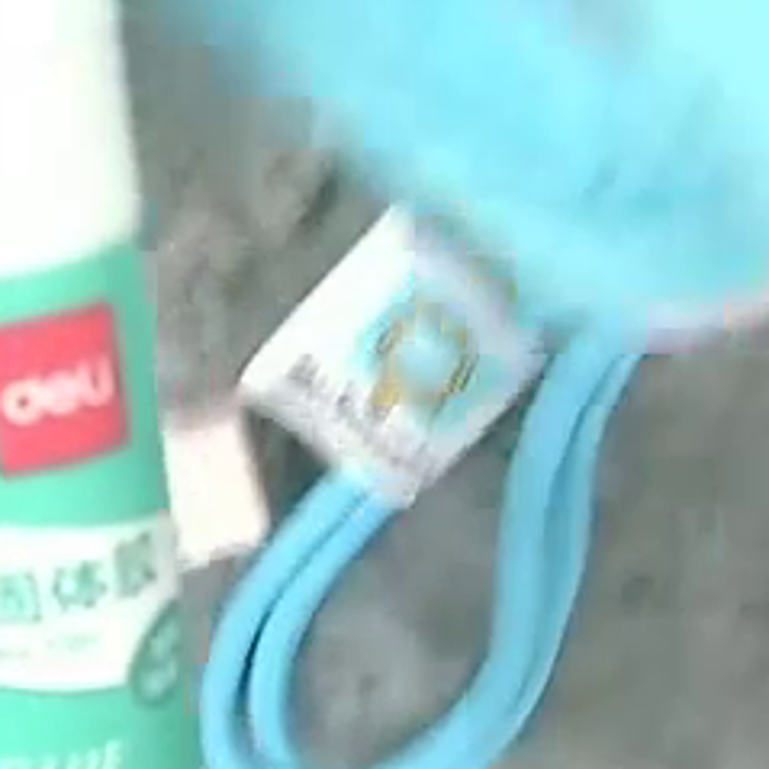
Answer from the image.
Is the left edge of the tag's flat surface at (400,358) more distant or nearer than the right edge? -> Nearer.
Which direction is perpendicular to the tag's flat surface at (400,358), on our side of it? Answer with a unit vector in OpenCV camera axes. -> x=0.18, y=0.28, z=-0.94
